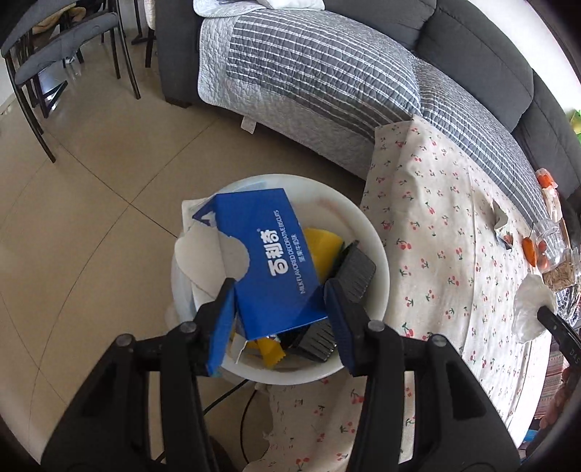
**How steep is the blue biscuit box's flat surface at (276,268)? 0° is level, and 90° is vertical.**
6 degrees

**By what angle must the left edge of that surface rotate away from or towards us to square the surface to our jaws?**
turn it away from us by 12 degrees

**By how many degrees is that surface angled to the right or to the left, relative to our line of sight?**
right by 12 degrees

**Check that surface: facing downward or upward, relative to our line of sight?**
up

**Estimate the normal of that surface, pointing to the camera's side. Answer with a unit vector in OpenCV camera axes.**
[0.25, -0.47, -0.85]

